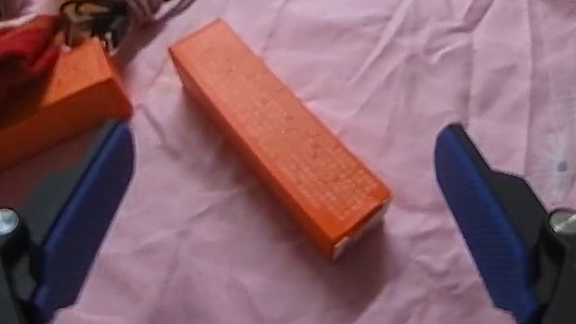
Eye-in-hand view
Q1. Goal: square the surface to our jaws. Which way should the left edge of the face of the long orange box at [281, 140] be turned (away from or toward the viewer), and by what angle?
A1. Turn it toward the viewer by 4°.

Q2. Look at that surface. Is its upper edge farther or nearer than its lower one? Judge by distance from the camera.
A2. Farther.

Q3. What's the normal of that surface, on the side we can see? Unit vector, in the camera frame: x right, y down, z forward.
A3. (-0.06, -0.43, -0.90)

